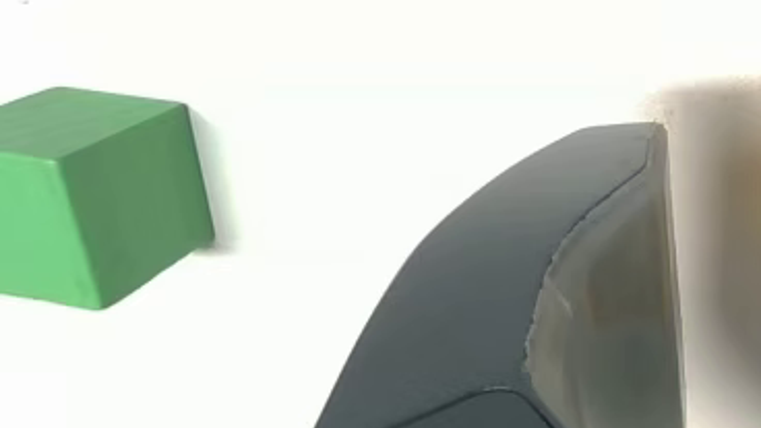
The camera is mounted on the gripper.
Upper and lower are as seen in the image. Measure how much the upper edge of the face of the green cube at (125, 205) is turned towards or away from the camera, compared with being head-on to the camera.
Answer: Towards by 10°.
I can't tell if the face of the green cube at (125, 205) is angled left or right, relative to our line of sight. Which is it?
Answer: Right.
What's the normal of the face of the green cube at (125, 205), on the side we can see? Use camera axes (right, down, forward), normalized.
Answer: [0.87, 0.13, -0.48]
